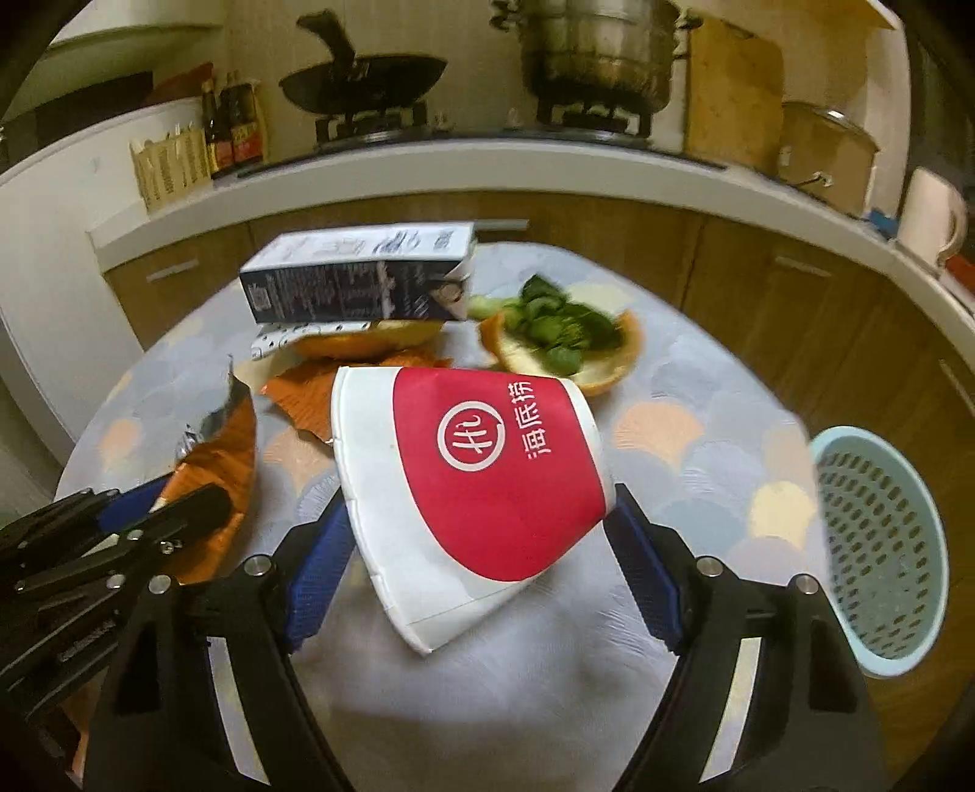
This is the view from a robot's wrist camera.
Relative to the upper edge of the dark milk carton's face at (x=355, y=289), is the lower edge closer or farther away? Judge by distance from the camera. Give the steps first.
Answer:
Normal (right, down, forward): x=-0.02, y=0.65, z=-0.76
Result: Farther away.
